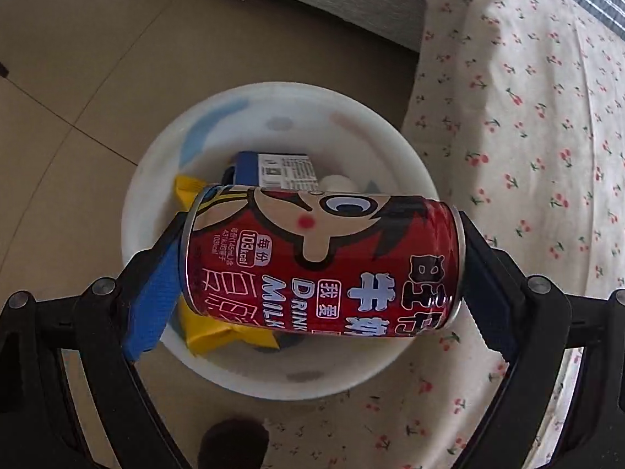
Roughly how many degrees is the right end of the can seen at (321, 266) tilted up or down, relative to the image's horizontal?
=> 5° down
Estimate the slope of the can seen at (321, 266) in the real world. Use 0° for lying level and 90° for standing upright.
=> 11°
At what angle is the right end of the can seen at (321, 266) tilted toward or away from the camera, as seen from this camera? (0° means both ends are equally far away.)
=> 1° toward the camera
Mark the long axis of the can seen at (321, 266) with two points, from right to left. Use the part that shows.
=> (464, 269) and (180, 245)
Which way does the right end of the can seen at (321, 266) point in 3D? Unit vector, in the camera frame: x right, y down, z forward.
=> [0.99, 0.09, -0.05]
